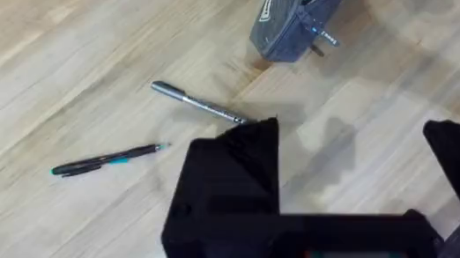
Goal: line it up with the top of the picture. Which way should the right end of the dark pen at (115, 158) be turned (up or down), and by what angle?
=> turn it down by 15°
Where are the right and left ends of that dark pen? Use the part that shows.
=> (169, 143) and (52, 174)
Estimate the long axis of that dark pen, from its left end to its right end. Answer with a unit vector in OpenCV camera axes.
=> (0.97, -0.25, -0.04)
